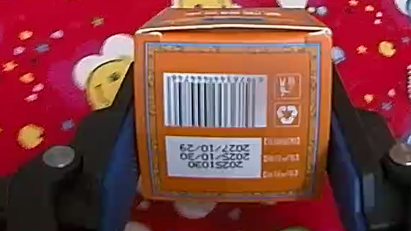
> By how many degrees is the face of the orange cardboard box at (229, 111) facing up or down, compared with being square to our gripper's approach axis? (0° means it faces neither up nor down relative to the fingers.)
19° up
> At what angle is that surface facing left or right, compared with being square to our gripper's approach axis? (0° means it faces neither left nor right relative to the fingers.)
0°
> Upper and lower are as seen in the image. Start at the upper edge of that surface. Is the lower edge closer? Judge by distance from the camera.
No
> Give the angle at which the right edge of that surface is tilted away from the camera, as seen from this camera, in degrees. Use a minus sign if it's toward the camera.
-1
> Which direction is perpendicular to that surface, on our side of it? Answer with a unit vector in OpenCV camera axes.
x=-0.07, y=0.29, z=-0.95
